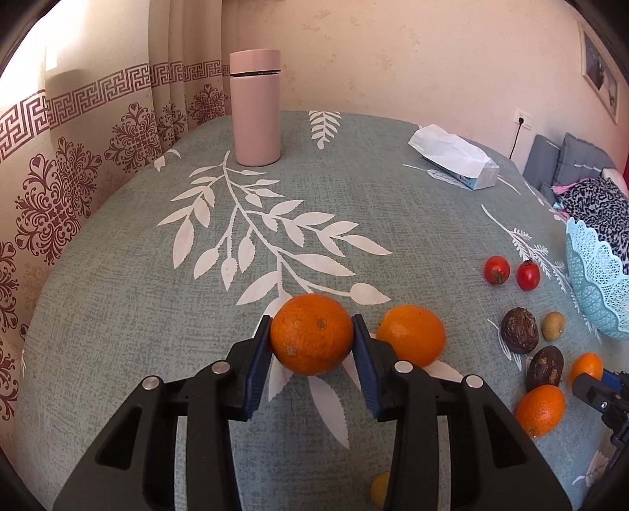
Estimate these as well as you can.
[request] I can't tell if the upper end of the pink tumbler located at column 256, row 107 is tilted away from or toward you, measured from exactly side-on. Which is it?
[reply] toward
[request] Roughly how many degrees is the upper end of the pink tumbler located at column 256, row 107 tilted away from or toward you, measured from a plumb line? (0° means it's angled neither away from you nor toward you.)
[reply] 1 degree toward
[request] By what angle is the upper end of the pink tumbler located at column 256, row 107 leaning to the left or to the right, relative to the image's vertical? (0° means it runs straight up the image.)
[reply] 2 degrees left
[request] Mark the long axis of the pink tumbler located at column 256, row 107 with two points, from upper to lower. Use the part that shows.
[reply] column 255, row 49 and column 259, row 166
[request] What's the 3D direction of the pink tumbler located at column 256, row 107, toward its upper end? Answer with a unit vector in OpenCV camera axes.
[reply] (0.06, -0.68, -0.73)
